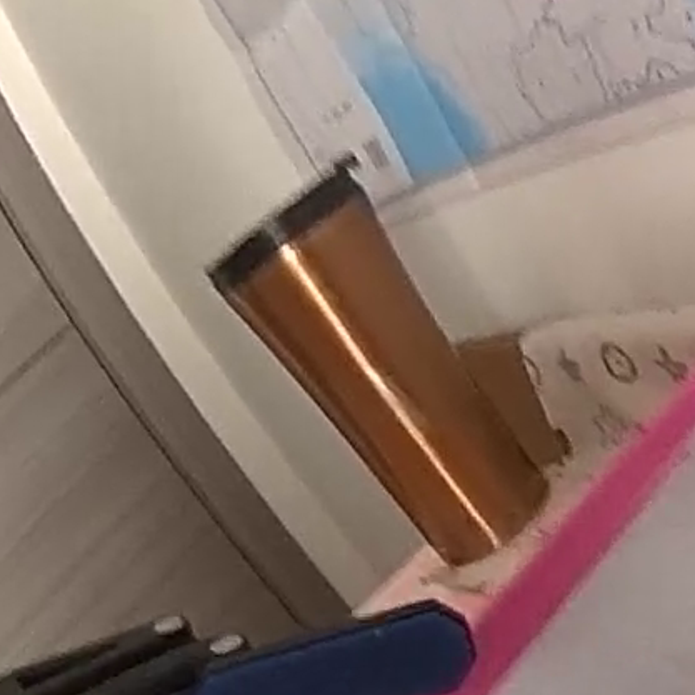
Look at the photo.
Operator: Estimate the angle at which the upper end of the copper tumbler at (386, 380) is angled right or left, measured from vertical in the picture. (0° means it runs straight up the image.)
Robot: left by 35°
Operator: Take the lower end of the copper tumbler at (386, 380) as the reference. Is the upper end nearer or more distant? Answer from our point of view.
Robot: nearer
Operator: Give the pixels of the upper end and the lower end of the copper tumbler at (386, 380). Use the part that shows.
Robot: (273, 214) and (505, 542)
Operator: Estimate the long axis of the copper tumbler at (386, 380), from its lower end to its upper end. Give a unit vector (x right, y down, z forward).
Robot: x=-0.58, y=-0.78, z=-0.22
